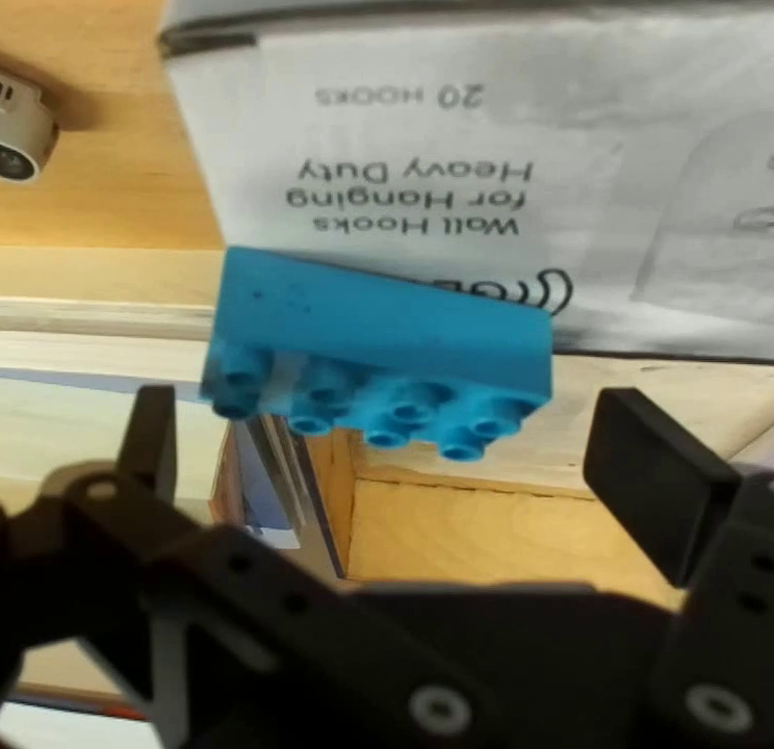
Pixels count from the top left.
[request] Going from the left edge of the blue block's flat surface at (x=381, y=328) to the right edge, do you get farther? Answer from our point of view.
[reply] yep
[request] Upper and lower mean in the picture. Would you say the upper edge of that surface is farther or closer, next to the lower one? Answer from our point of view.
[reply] farther
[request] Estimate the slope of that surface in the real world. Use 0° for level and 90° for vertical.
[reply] 89 degrees
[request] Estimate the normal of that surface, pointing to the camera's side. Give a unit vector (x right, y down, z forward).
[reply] [0.27, -0.38, -0.88]
